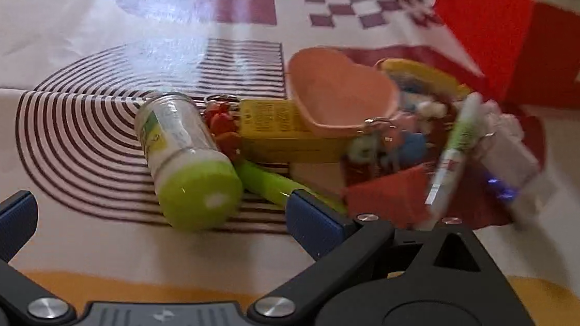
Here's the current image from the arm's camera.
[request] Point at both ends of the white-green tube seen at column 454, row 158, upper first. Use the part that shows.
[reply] column 475, row 92 and column 427, row 221
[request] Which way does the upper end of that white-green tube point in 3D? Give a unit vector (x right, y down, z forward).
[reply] [0.55, -0.66, 0.51]
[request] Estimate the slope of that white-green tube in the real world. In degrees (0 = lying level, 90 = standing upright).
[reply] 9°
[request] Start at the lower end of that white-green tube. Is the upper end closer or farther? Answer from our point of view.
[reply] Farther
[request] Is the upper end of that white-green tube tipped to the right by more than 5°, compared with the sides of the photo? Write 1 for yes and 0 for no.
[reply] 1
